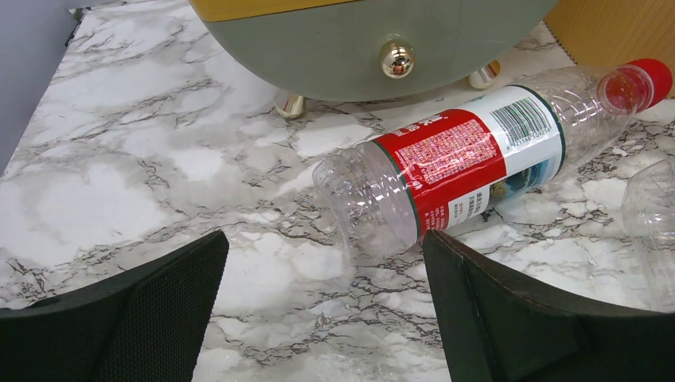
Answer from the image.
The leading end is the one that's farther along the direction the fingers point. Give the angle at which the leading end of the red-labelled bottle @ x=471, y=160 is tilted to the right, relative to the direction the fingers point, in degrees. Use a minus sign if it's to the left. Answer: 67
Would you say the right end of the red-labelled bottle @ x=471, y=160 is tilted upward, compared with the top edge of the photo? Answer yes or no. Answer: yes
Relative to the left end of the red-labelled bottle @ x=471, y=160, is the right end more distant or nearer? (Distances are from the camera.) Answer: more distant
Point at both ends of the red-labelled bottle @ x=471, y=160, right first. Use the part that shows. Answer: x=671, y=74 and x=330, y=221
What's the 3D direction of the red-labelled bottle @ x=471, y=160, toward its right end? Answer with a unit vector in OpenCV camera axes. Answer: (0.91, -0.38, 0.15)
